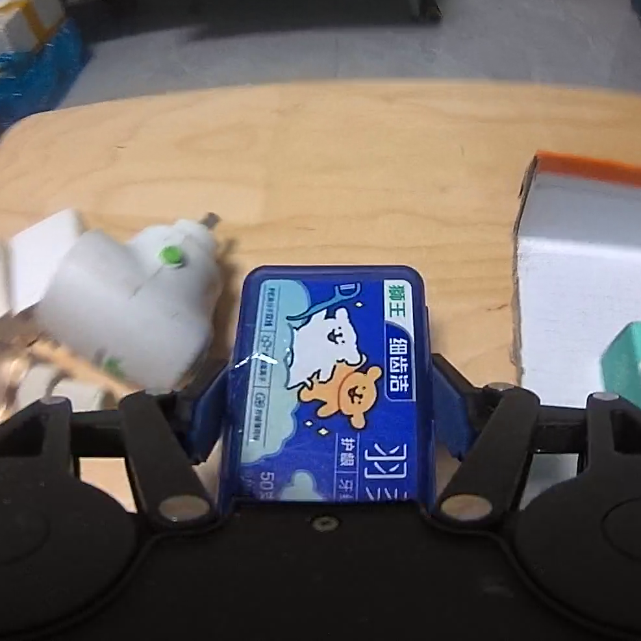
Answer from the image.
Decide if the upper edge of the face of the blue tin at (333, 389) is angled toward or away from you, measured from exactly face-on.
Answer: Away from me.
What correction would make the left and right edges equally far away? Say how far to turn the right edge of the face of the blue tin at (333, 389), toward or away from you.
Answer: Turn it 2 deg away from me.
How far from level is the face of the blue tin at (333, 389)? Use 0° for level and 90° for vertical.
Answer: 3 deg.
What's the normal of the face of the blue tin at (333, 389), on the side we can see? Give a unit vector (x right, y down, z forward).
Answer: (-0.06, -0.47, -0.88)
